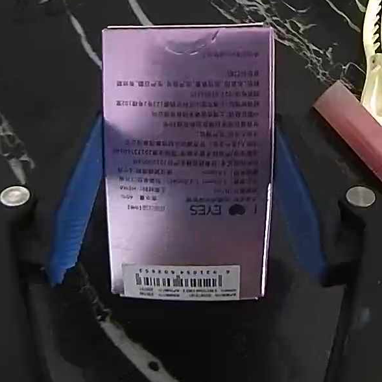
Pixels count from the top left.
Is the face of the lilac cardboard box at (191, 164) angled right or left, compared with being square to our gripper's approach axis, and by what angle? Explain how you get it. Normal (right, down, forward): [-0.02, 0.33, -0.94]
Fingers: [-0.03, -0.65, 0.76]
Result: 3° left
